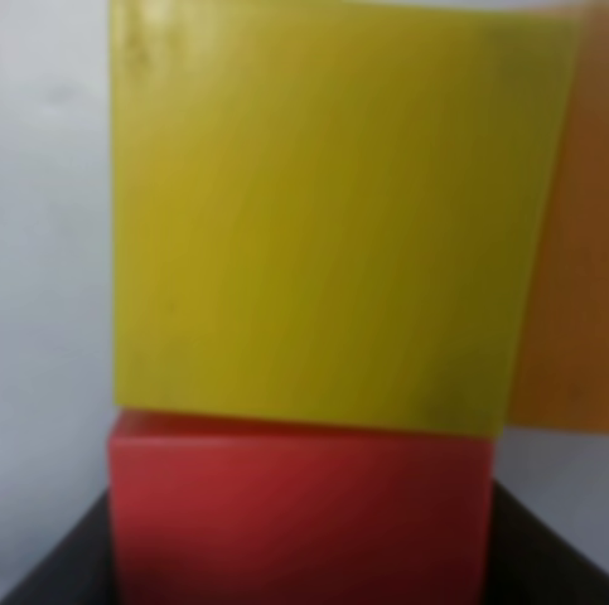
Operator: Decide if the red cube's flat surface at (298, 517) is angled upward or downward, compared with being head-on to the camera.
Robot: down
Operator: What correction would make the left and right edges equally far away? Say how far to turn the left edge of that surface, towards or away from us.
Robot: turn it 3° away from us
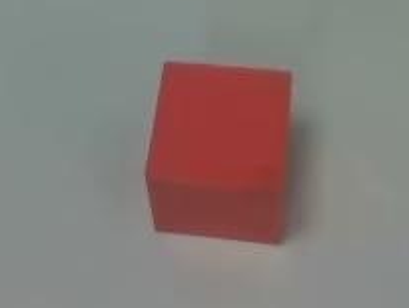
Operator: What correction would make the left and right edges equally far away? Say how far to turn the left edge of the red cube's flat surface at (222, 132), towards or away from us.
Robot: turn it 1° towards us
